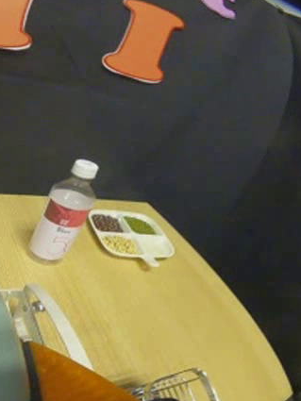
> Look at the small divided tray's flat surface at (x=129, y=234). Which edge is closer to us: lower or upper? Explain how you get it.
Normal (right, down, forward): [0.40, -0.83, -0.39]
Result: the lower edge
